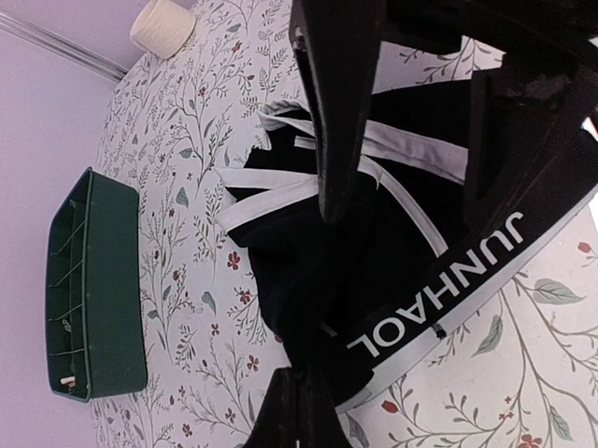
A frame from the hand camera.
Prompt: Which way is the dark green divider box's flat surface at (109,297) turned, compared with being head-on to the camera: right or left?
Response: Right.

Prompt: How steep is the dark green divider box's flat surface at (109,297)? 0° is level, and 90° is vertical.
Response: 83°.

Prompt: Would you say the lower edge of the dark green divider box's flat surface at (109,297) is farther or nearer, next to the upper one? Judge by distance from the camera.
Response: Nearer.

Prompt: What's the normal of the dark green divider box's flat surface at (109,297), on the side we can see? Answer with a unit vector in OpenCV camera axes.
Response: (0.87, -0.33, -0.37)

